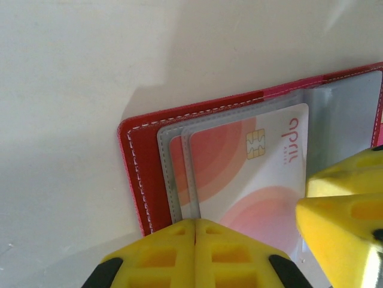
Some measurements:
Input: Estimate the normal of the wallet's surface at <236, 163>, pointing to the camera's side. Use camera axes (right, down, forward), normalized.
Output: [0.43, 0.25, -0.87]
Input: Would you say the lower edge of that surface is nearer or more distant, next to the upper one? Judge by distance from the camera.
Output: More distant.
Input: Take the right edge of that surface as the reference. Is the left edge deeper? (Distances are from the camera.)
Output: No.
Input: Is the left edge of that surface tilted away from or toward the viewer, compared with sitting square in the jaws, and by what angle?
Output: Toward by 26°.
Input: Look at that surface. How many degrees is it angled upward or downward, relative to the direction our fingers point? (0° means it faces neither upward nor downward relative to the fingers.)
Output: Up by 9°.
